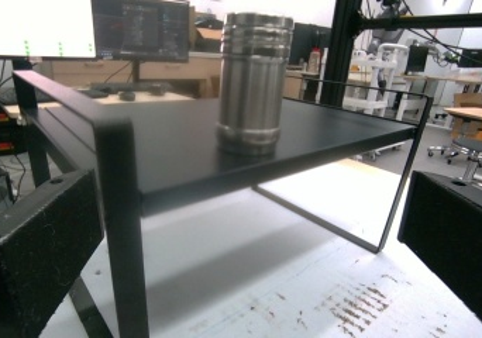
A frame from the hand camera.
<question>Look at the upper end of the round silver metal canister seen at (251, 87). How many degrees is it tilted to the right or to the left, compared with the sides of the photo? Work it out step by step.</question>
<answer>Ends: upper (258, 13); lower (245, 154)
Result: 5 degrees right.</answer>
